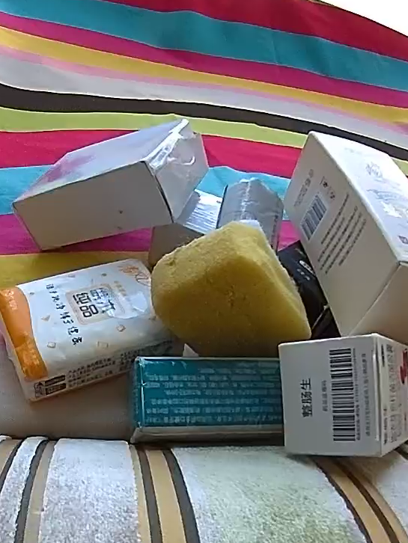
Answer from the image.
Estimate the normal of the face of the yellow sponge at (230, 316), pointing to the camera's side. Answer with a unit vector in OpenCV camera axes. x=0.11, y=0.64, z=-0.76
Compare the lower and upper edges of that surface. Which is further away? Lower.
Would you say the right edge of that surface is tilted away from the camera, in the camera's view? Yes.
